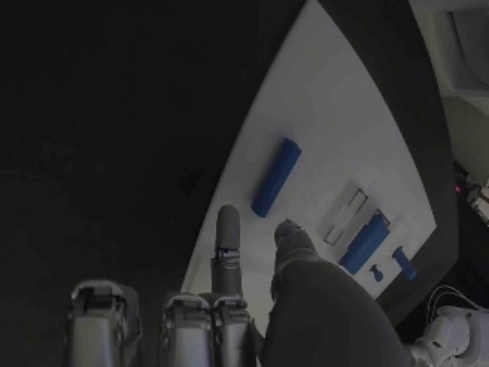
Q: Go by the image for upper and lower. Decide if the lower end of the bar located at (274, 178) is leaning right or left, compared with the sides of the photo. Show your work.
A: Ends: lower (256, 214); upper (293, 142)
Result: Left.
